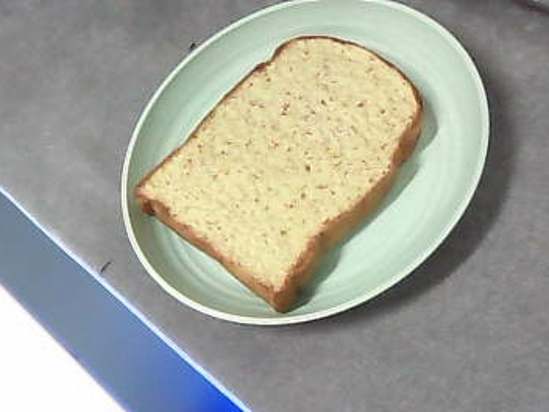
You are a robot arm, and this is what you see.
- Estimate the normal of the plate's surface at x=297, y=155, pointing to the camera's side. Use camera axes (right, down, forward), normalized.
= [-0.19, -0.50, -0.85]
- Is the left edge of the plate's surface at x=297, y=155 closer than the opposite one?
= no
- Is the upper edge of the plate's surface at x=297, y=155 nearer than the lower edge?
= no
